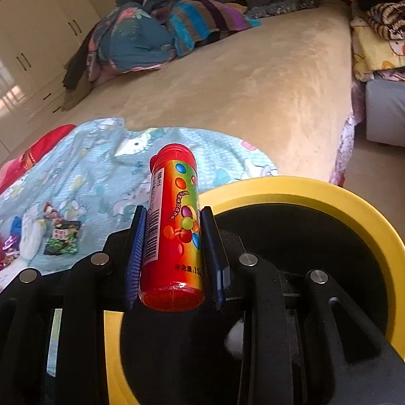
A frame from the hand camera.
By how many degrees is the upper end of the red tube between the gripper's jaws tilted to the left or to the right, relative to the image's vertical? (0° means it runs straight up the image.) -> To the right by 3°.
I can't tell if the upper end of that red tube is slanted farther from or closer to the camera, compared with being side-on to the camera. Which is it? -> Farther from the camera.
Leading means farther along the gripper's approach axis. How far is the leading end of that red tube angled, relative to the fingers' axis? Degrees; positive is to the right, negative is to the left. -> 2
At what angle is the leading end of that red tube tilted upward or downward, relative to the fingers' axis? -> Upward by 25°.
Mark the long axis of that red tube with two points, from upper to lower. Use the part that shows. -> (176, 143) and (167, 311)
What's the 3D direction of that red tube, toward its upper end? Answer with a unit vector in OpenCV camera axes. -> [-0.05, -0.78, 0.63]
